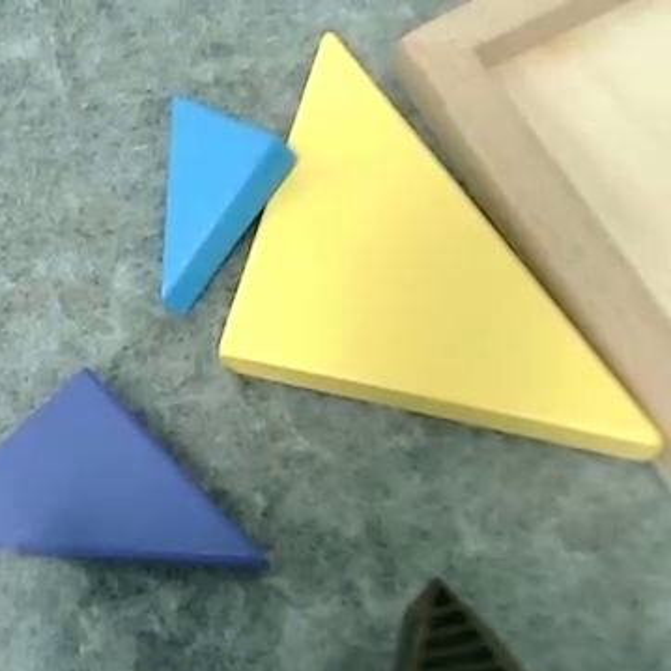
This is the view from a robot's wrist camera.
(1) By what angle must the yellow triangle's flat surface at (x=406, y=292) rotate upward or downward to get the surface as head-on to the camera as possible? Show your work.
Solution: Normal (right, down, forward): (-0.01, -0.37, -0.93)
Result: turn it 24° down
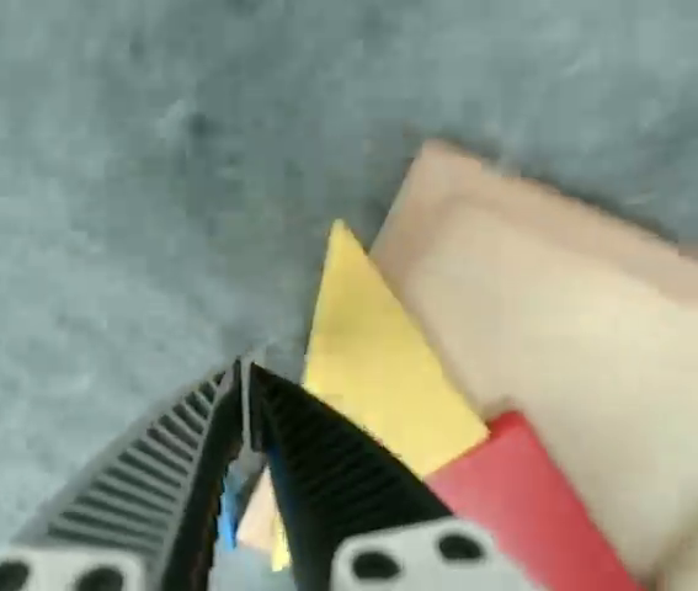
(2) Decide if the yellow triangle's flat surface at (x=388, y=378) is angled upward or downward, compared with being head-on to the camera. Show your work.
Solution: Normal (right, down, forward): (-0.02, 0.24, -0.97)
Result: down
